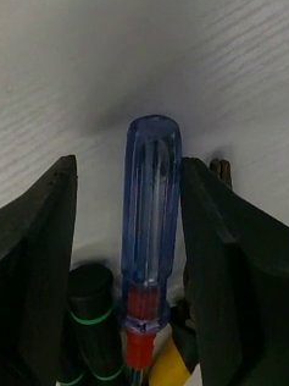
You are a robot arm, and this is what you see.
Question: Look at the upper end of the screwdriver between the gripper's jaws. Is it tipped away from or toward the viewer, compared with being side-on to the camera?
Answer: Toward.

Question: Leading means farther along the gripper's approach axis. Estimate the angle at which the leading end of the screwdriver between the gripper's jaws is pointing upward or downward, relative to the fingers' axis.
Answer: Up by 59 degrees.

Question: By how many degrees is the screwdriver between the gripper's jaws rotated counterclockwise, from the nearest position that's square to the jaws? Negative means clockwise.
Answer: -3

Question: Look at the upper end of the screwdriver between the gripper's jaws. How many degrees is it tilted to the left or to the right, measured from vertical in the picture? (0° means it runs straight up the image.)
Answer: Right by 3 degrees.

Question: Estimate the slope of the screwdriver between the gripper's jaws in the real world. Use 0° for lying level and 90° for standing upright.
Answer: 4 degrees.

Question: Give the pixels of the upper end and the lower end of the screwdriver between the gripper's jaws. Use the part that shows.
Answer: (155,115) and (140,385)

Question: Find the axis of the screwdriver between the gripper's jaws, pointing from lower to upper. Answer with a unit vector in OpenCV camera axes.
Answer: [0.05, -0.87, -0.48]

